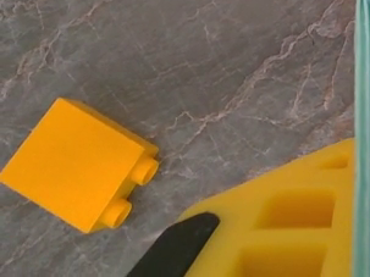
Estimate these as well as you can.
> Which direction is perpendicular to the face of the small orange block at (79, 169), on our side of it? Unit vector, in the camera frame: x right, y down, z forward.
(-0.29, -0.04, -0.95)
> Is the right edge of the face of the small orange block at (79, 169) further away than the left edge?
no
